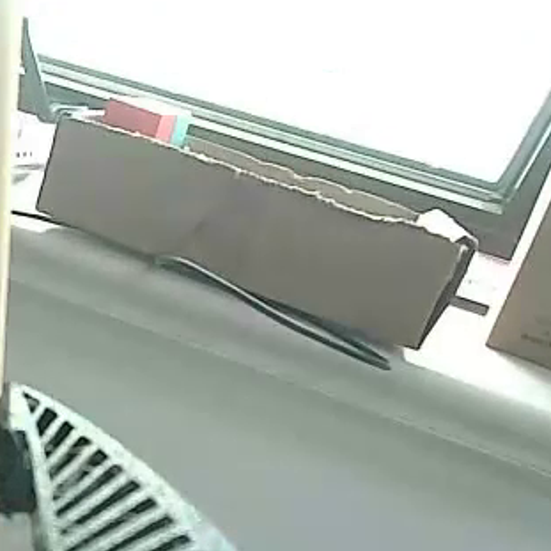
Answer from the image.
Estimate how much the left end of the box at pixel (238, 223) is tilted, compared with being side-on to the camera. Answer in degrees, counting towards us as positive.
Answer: -7
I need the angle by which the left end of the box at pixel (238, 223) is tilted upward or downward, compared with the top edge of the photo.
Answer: Up by 19 deg.
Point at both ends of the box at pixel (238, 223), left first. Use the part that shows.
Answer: (47, 157) and (454, 297)
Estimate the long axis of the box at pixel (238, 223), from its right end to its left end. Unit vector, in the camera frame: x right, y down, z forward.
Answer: (-0.94, -0.35, 0.05)
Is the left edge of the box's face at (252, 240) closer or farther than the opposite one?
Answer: Farther.
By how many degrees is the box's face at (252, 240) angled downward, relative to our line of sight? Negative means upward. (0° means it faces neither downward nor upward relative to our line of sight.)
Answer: 13
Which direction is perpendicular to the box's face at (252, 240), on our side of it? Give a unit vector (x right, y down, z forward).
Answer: (-0.16, 0.27, -0.95)
